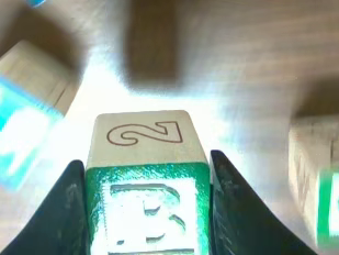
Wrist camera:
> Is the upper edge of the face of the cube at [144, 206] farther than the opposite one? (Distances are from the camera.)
no
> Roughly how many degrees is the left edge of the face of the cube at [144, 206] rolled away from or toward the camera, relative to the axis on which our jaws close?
toward by 1 degree
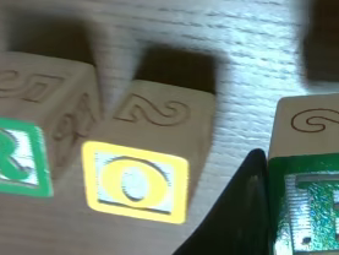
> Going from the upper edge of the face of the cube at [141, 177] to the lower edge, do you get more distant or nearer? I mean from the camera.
more distant
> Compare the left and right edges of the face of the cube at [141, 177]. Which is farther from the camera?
left
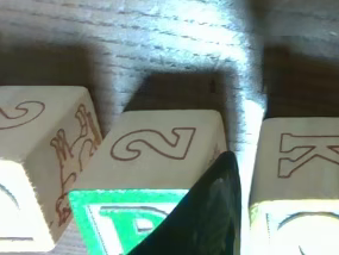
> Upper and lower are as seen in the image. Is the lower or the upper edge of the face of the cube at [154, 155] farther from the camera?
upper
